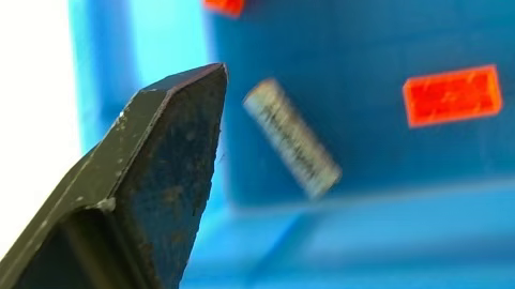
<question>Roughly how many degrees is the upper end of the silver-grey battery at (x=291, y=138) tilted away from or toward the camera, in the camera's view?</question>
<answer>Away by 4°.</answer>
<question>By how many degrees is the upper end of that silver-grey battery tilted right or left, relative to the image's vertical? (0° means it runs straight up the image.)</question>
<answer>Left by 37°.</answer>
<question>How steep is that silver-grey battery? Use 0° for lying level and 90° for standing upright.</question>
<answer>2°.</answer>
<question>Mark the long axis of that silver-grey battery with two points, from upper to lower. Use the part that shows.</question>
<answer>(x=253, y=87) and (x=329, y=188)</answer>
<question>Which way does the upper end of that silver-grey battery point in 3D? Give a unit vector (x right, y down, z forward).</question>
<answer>x=-0.59, y=-0.80, z=0.11</answer>
